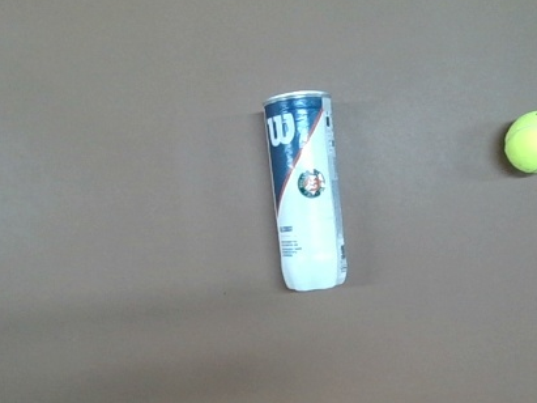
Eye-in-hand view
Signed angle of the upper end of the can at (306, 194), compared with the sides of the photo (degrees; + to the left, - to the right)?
5
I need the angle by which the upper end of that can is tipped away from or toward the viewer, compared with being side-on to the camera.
1° away
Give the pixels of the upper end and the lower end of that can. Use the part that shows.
(296, 92) and (314, 289)
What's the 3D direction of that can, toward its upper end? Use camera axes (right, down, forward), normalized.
(-0.10, -0.99, 0.01)
